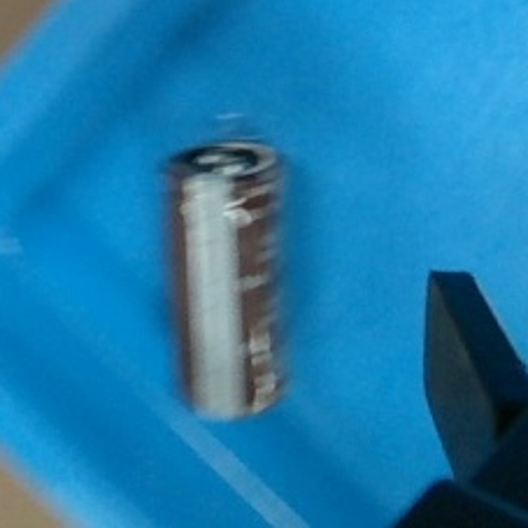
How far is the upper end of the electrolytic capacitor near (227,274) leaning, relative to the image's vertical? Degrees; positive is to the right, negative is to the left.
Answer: -2
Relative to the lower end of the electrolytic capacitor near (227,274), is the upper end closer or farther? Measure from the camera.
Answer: closer
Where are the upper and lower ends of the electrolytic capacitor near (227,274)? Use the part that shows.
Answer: (223,141) and (231,419)
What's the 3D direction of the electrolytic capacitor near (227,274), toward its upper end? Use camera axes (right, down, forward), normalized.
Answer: (-0.02, -0.92, -0.39)
